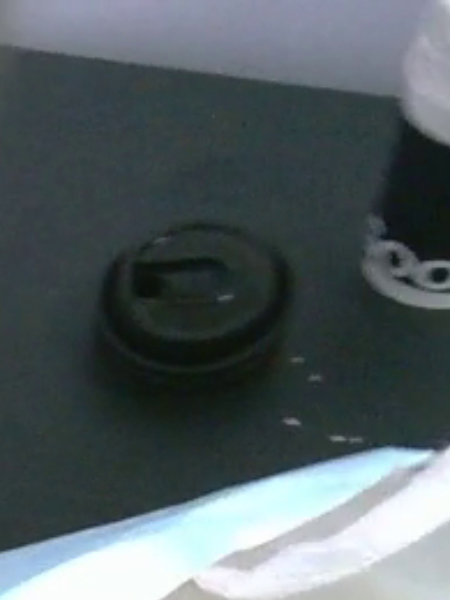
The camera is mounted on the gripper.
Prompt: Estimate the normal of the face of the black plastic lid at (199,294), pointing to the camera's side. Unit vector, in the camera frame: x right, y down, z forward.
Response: x=0.07, y=-0.60, z=-0.80

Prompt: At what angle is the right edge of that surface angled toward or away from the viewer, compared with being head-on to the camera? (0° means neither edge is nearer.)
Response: 4° away

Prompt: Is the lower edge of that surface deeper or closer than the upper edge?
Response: closer

